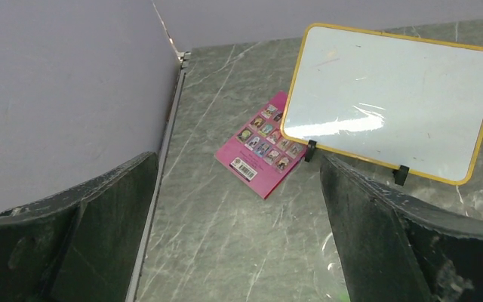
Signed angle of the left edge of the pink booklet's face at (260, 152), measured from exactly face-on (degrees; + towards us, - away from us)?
-7
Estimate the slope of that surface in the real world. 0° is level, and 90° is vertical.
1°
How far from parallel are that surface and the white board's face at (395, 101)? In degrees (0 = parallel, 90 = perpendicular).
31°
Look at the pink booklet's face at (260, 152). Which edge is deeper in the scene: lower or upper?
upper
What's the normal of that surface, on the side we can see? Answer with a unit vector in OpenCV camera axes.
[-0.17, -0.47, -0.87]
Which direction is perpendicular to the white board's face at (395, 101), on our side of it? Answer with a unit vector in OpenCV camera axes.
[-0.31, 0.05, -0.95]
